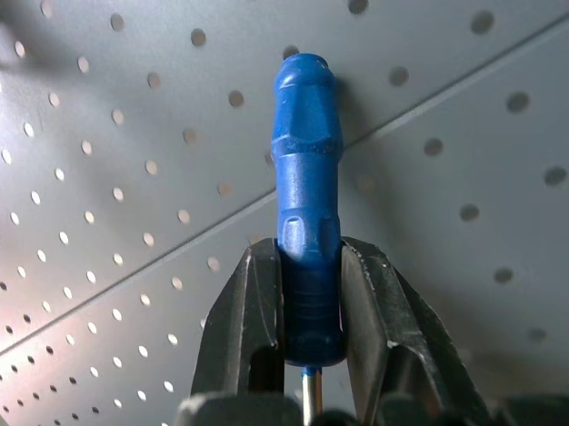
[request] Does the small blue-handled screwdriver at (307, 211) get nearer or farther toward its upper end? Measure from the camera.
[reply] farther
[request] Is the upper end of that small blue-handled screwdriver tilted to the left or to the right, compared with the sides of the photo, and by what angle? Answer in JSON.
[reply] {"direction": "left", "degrees": 2}
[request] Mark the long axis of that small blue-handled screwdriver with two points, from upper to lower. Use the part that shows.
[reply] (302, 53) and (312, 368)
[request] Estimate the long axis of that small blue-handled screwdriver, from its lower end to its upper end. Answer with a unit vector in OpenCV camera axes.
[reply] (-0.02, -0.98, 0.18)
